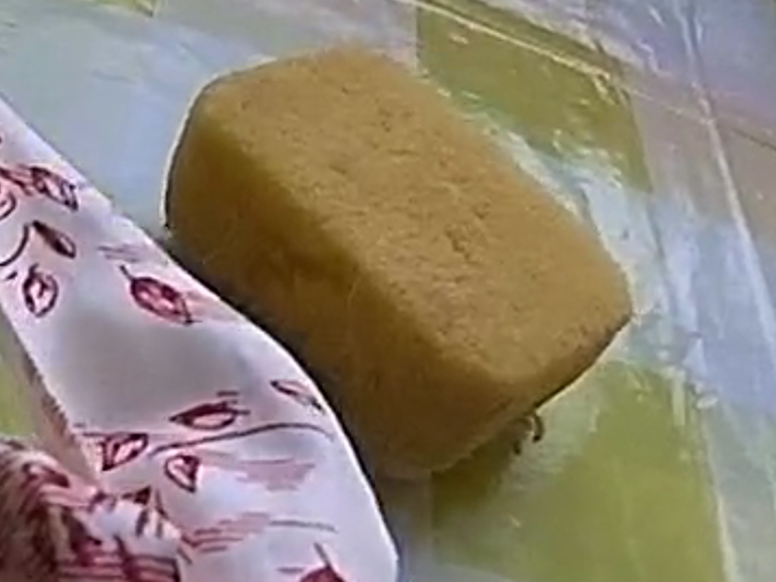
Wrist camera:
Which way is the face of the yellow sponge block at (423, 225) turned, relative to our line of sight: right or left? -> Right.
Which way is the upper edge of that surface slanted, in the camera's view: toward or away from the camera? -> Away from the camera.
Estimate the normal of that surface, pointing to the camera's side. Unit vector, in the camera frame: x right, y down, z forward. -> [0.43, -0.65, -0.63]
